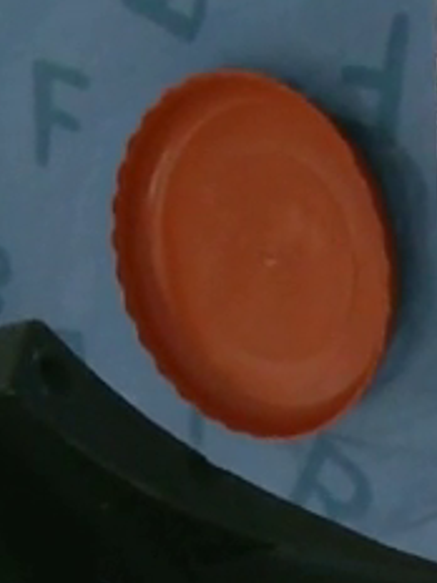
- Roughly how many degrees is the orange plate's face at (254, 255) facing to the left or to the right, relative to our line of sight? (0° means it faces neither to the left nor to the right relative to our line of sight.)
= 43° left
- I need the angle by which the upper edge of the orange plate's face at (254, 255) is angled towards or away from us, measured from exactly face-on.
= 8° towards
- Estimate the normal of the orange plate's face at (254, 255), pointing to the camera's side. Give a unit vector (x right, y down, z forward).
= [-0.70, 0.13, -0.71]
